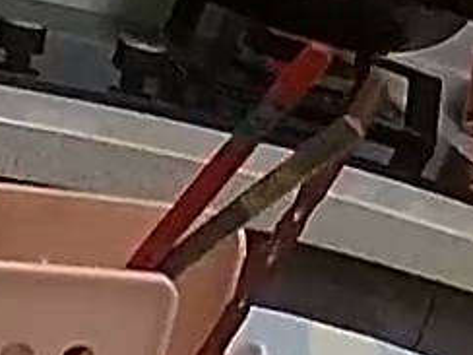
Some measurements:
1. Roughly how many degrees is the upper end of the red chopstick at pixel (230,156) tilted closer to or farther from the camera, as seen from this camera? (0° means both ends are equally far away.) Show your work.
Ends: upper (326,45); lower (135,270)
Axis, lower to upper (right, down, forward): [0.64, -0.77, -0.07]
Result: 4 deg closer
